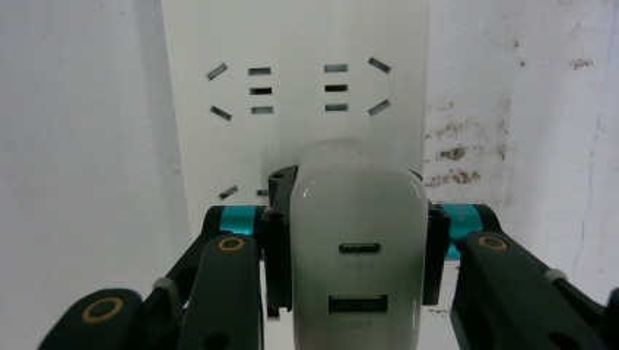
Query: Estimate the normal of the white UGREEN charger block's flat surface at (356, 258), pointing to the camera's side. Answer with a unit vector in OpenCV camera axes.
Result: [-0.02, 0.21, -0.98]
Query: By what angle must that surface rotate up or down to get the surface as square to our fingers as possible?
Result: turn it 5 deg down
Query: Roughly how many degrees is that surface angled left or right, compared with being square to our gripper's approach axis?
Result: 1 deg left
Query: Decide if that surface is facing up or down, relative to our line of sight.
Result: down
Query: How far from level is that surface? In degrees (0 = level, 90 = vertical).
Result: 1 deg
